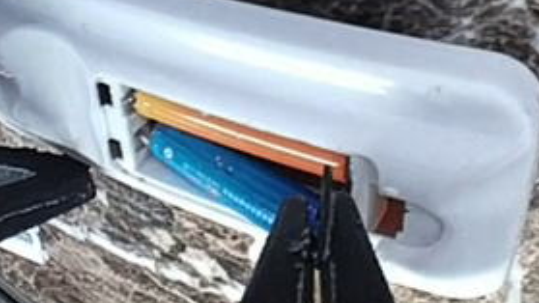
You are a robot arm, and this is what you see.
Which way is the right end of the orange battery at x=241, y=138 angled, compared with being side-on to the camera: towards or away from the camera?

Towards

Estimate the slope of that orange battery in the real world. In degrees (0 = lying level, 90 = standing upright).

1°

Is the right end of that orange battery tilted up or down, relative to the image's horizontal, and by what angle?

18° down

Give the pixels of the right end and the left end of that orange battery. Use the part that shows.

x=351, y=171 and x=133, y=100

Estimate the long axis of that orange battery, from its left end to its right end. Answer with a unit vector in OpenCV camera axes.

[0.88, 0.28, -0.39]

